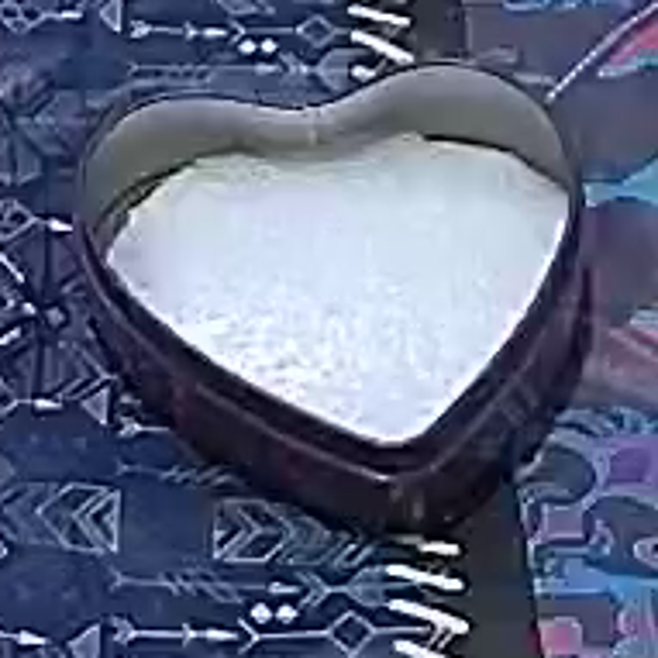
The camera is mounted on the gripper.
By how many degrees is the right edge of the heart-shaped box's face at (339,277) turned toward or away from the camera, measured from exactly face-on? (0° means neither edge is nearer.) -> toward by 6°
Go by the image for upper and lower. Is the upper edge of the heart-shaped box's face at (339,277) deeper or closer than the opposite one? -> deeper
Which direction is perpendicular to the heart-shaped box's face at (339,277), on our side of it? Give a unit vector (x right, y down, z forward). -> x=-0.08, y=-0.62, z=-0.78
